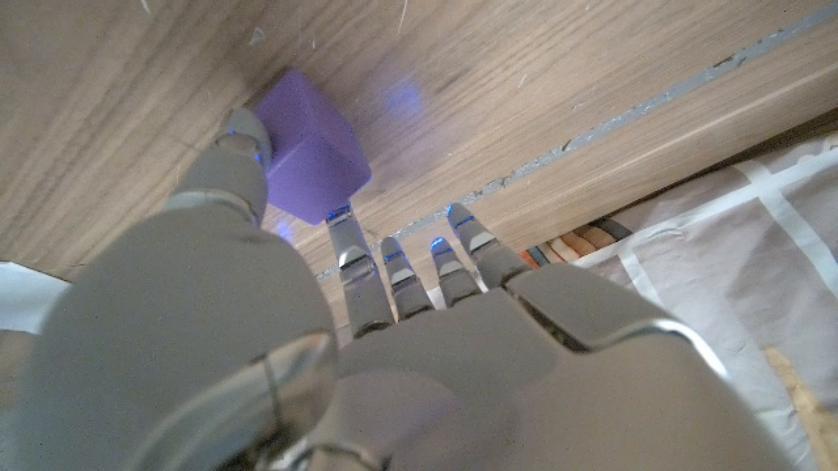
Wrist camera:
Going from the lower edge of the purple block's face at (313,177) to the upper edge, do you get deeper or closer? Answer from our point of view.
closer
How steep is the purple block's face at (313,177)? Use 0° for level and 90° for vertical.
13 degrees
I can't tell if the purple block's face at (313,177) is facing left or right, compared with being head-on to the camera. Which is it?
right
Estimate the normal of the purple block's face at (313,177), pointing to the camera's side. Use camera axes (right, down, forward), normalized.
[0.36, 0.75, -0.55]
